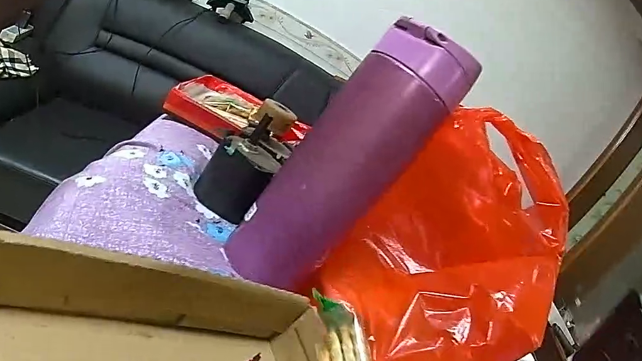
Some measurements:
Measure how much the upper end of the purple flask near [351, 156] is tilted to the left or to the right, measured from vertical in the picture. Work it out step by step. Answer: Ends: upper [447, 35]; lower [249, 281]
Result: To the right by 39 degrees
